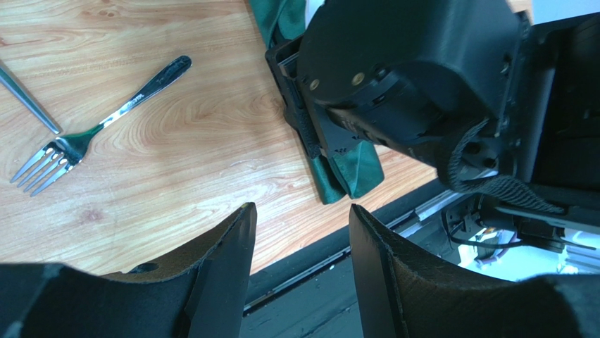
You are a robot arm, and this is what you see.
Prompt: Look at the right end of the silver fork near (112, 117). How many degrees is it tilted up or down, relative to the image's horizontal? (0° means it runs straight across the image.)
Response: 36 deg up.

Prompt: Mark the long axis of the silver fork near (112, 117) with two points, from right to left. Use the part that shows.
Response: (190, 59) and (17, 187)

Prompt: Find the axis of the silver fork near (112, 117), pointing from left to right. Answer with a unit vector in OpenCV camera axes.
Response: (0.65, -0.69, 0.33)

